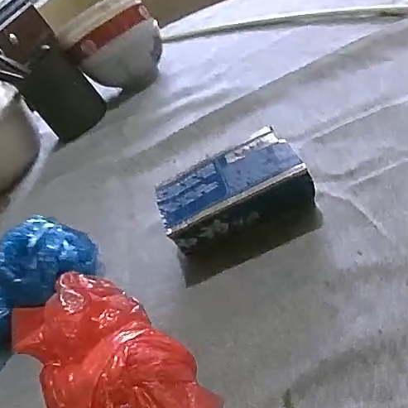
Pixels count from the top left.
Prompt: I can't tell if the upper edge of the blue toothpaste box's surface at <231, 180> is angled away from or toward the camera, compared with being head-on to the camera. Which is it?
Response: Away.

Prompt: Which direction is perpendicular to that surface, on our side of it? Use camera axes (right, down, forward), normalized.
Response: [-0.44, -0.67, -0.60]

